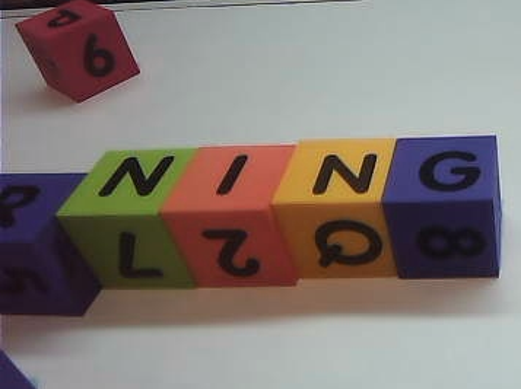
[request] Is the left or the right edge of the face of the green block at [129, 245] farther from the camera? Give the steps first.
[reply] Normal (right, down, forward): [-0.27, 0.62, -0.74]
Result: left
